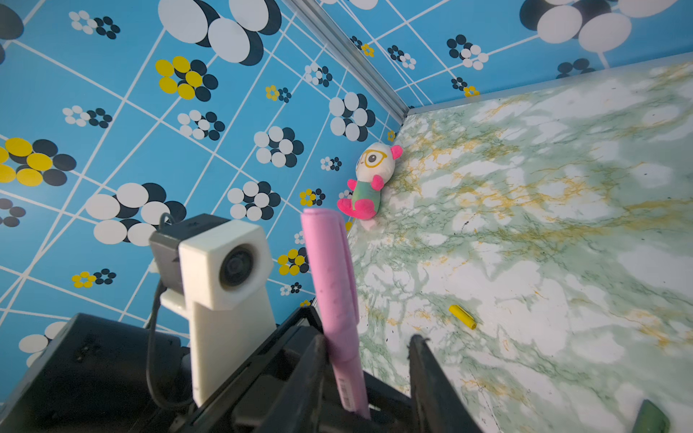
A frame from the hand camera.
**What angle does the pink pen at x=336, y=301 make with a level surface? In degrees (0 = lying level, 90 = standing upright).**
42 deg

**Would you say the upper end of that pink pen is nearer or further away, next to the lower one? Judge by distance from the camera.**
nearer

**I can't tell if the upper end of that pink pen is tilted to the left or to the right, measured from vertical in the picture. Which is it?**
to the left

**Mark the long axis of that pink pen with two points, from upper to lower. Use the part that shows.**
x=318, y=206 and x=360, y=422

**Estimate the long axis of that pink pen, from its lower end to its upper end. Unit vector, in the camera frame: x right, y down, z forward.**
[-0.16, -0.95, -0.28]

